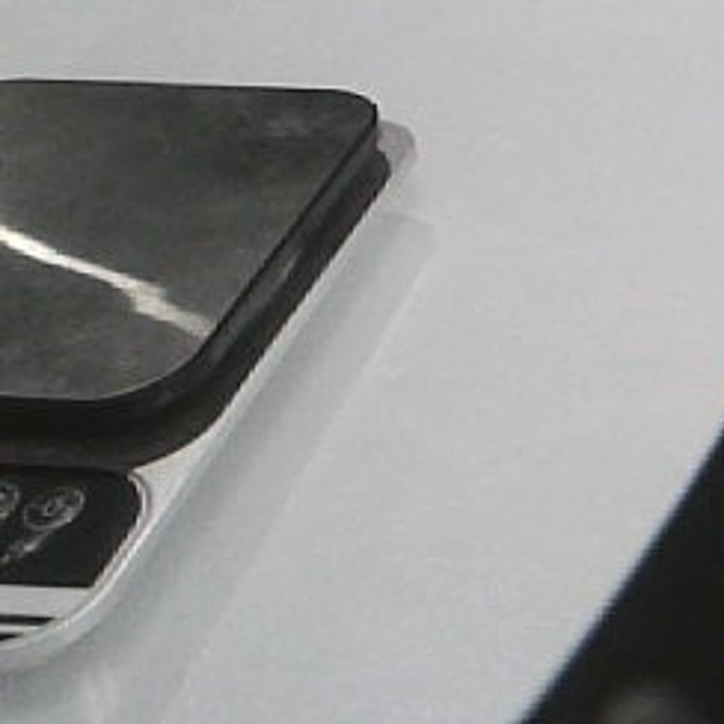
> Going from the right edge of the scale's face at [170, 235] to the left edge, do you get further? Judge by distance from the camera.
yes
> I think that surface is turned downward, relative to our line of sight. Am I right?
no
